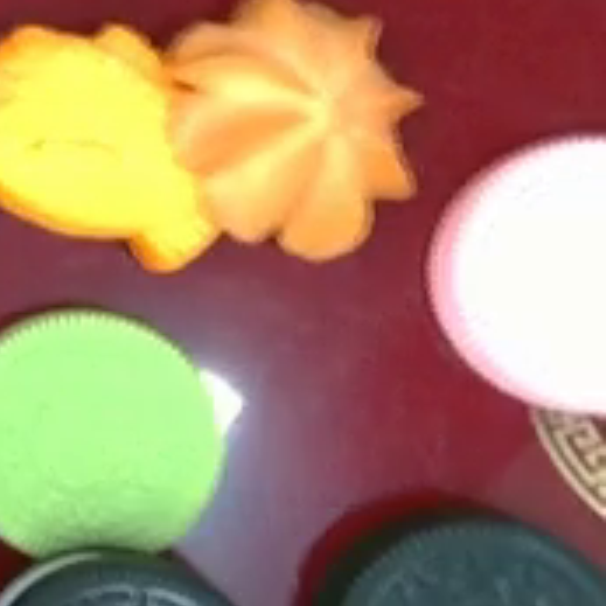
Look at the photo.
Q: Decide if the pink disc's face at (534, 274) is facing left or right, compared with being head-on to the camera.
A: Right
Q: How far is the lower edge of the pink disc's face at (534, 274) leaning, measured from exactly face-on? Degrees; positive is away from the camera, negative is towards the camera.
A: 1
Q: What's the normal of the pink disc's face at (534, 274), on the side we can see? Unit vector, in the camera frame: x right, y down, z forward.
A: (0.28, 0.04, -0.96)
